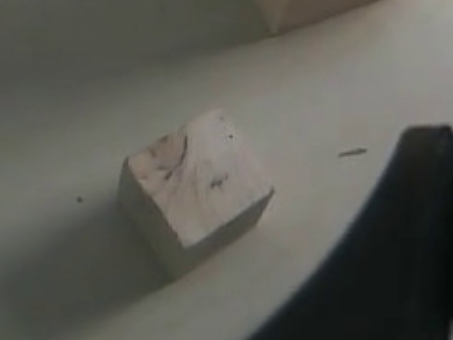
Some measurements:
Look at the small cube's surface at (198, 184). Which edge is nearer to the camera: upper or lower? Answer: the lower edge
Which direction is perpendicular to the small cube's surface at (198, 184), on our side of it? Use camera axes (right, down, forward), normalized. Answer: (0.13, -0.37, -0.92)
